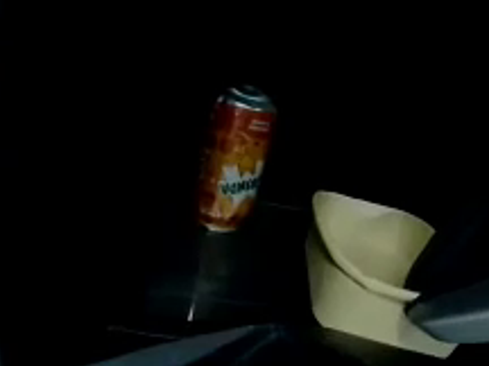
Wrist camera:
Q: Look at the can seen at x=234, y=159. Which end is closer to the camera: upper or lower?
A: Upper.
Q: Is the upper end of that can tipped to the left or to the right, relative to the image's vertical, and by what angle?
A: Right by 11 deg.
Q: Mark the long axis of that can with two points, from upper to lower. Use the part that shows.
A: x=249, y=86 and x=220, y=232
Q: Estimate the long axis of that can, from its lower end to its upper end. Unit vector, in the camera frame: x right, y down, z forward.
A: x=0.19, y=-0.94, z=-0.29
